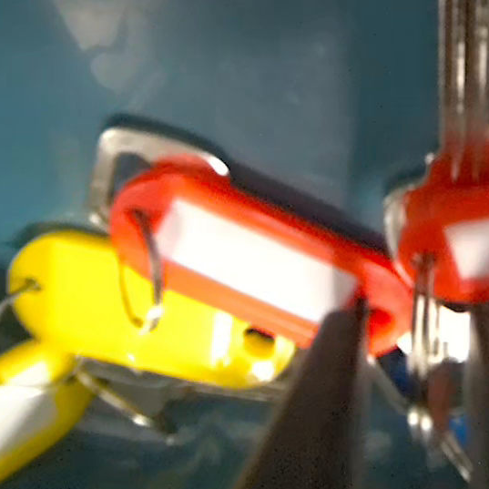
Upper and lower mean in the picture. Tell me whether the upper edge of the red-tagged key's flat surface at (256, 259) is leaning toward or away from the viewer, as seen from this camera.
toward

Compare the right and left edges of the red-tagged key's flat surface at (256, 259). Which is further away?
left

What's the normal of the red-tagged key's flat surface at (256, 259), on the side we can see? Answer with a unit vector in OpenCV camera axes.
x=-0.25, y=0.68, z=-0.69

